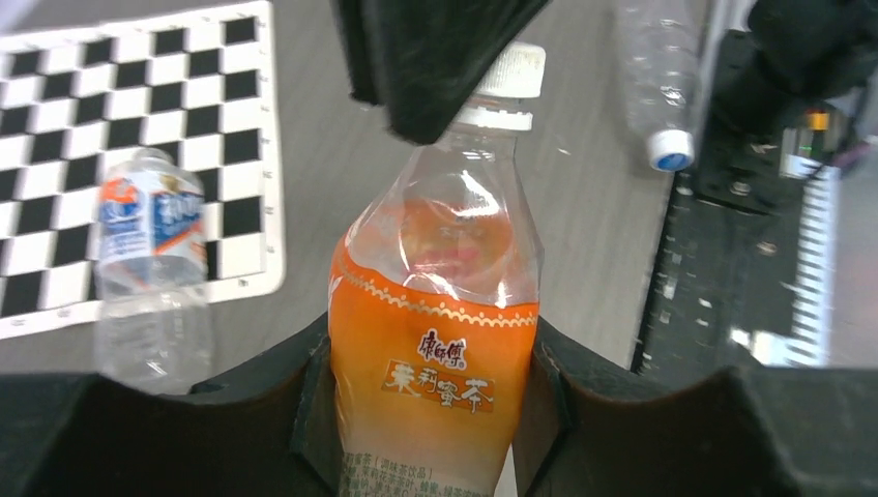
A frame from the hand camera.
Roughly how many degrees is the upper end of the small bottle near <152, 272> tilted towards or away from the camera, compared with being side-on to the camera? Away from the camera by 19 degrees
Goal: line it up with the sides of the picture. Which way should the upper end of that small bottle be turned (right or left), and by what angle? Turn it right by 1 degree
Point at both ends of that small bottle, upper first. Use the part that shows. <150, 149> and <155, 398>
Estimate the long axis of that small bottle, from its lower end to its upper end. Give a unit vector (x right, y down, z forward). [-0.20, -0.93, 0.29]
